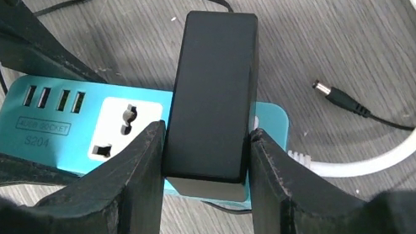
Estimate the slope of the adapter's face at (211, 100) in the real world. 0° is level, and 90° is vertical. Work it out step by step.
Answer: Normal (right, down, forward): (-0.13, -0.27, -0.95)
Up: (-0.19, 0.15, -0.97)
Result: 25 degrees
